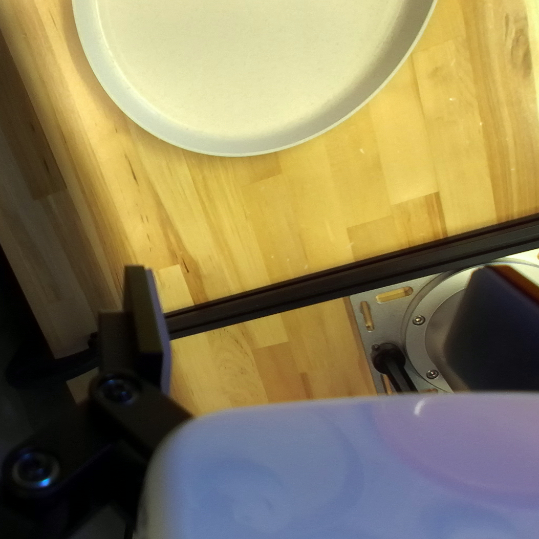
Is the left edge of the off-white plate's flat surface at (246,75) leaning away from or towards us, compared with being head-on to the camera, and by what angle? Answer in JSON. {"direction": "towards", "degrees": 4}
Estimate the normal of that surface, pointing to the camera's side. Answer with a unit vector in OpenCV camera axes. x=0.11, y=0.38, z=-0.92
